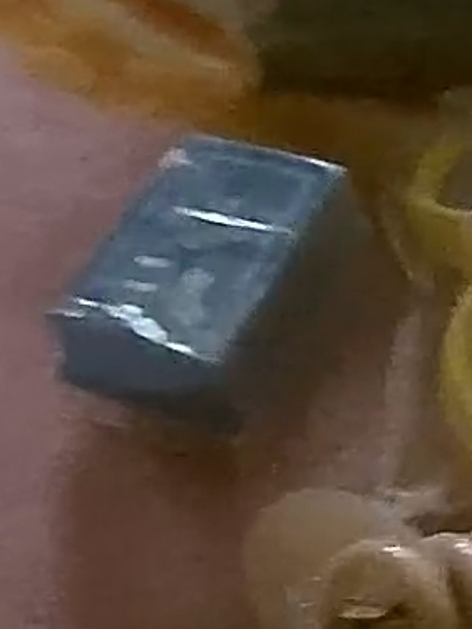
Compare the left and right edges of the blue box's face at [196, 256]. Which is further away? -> Left.
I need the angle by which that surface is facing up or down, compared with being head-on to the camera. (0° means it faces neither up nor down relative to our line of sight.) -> Up by 42°.
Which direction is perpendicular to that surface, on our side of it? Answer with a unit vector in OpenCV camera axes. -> [-0.13, -0.62, -0.77]
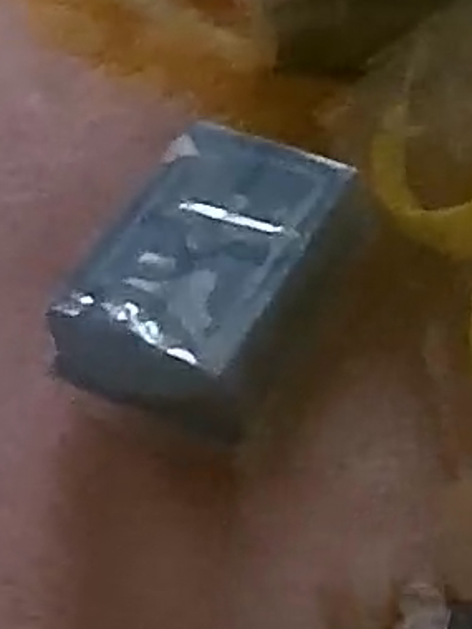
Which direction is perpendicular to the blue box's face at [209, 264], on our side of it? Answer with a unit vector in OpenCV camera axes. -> [-0.05, -0.59, -0.81]
